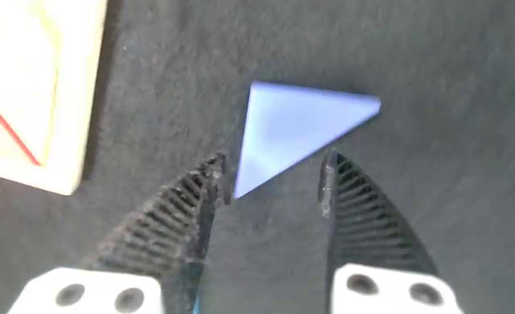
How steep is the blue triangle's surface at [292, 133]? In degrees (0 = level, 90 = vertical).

4 deg.

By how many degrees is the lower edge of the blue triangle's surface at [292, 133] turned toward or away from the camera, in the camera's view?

23 deg away.

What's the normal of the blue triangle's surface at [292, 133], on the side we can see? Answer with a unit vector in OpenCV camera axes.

(-0.06, 0.45, -0.89)

